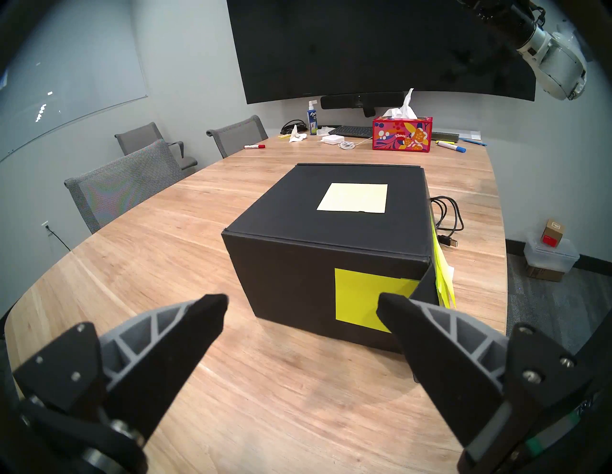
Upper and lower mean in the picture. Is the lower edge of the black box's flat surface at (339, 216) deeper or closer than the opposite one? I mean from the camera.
Closer
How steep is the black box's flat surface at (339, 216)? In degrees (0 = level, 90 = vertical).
0°
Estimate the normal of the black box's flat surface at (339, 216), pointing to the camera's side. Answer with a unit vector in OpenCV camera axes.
x=-0.12, y=-0.81, z=-0.58
